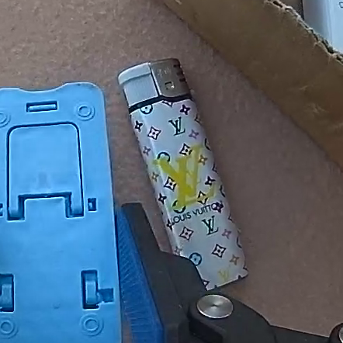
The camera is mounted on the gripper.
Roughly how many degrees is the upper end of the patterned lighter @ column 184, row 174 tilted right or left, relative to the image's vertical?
21 deg left.

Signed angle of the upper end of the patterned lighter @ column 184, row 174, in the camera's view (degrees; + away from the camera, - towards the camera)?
4

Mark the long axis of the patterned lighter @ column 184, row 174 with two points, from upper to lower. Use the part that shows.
column 139, row 63 and column 224, row 286

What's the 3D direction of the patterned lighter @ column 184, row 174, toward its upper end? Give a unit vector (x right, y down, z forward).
x=-0.36, y=-0.93, z=0.09

